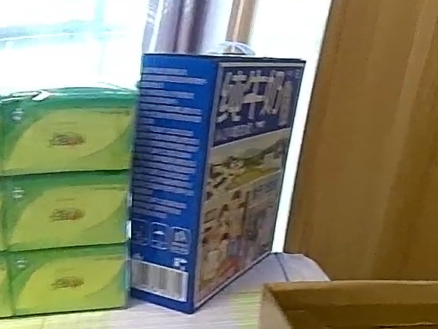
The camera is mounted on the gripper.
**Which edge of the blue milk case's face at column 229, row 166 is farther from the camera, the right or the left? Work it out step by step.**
Normal (right, down, forward): (0.86, 0.19, -0.46)
Result: right

